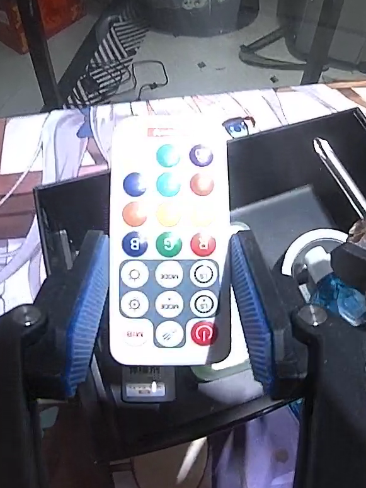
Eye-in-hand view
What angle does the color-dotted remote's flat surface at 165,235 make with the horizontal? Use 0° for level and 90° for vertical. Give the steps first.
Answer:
Normal (right, down, forward): (0.04, -0.05, -1.00)
Up: (0.03, -0.42, -0.91)
Result: 22 deg
